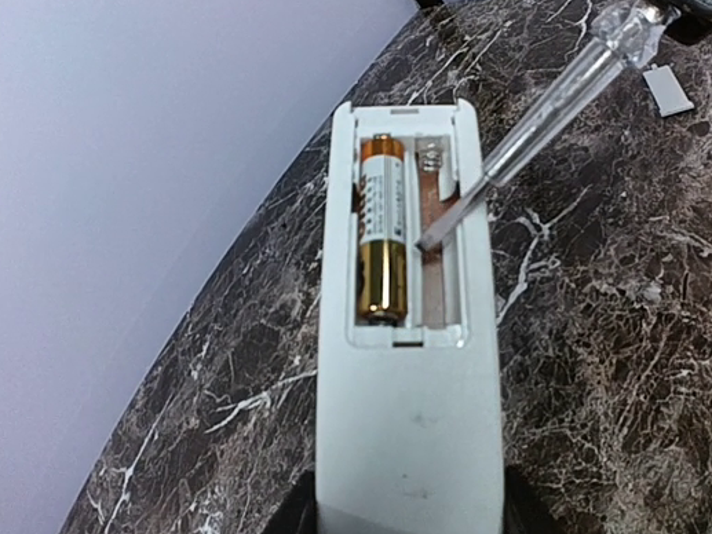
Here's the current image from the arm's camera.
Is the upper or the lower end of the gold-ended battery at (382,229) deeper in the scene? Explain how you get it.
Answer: Ends: lower (385,324); upper (380,135)
Axis, upper to lower (right, down, forward): (0.00, 0.92, -0.39)
Result: Upper.
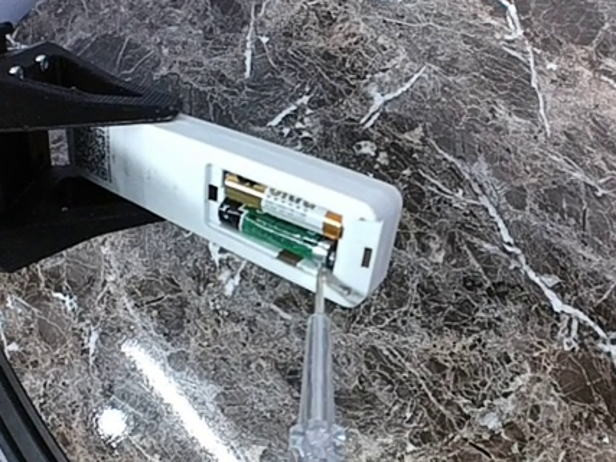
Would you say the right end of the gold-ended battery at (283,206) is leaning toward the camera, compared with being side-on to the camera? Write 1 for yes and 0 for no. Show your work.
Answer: Ends: right (343,229); left (222,183)
Axis, left to right (right, down, forward): (0.84, 0.33, -0.42)
Result: 1
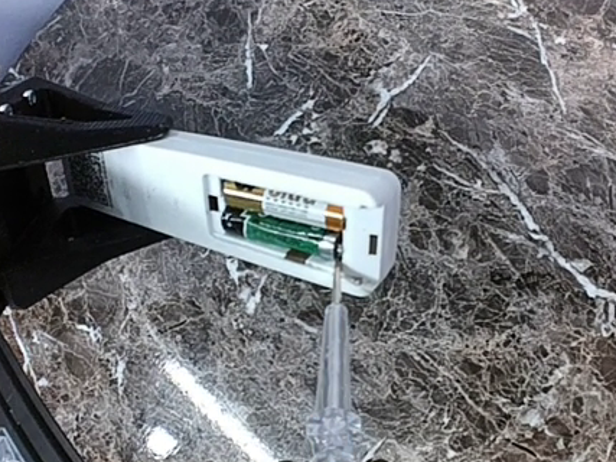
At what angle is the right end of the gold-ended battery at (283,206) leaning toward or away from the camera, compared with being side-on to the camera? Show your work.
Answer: Ends: right (346,219); left (220,193)
Axis, left to right (right, down, forward): (0.87, 0.20, -0.44)
Result: 30° toward.
